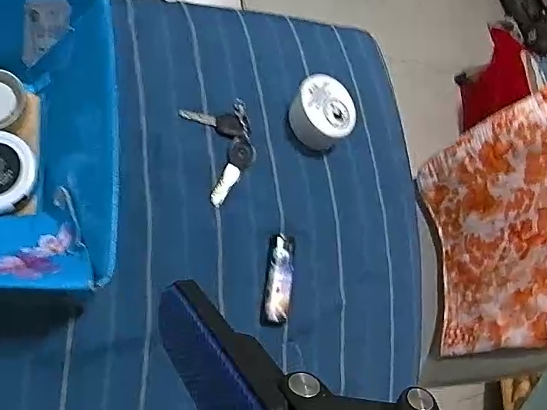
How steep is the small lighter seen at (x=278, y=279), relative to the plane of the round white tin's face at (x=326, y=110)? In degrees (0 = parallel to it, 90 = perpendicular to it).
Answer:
4 degrees
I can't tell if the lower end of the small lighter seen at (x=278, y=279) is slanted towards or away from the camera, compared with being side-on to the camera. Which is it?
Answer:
towards the camera
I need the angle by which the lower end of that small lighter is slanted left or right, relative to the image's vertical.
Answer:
left by 6 degrees
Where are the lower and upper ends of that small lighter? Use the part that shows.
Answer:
(x=273, y=326) and (x=282, y=233)
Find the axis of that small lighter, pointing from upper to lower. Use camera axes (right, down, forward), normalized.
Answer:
(-0.02, 0.94, -0.33)
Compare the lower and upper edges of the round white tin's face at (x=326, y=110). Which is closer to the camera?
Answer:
the lower edge
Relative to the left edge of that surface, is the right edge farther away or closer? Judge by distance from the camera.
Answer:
farther away
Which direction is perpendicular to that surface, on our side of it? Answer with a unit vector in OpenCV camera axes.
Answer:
(0.38, -0.24, -0.89)
